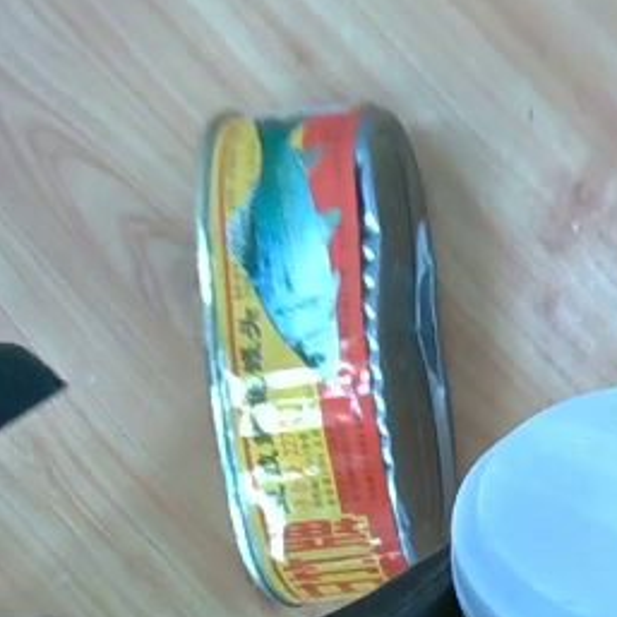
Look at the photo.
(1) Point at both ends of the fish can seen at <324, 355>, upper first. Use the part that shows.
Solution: <298, 104> and <350, 594>
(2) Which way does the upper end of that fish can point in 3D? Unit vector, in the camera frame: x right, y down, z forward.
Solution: [-0.07, -0.99, 0.12]
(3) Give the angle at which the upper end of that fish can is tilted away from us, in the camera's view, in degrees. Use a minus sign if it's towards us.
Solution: 5
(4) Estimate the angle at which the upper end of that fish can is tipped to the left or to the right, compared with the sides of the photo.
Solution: left by 6 degrees
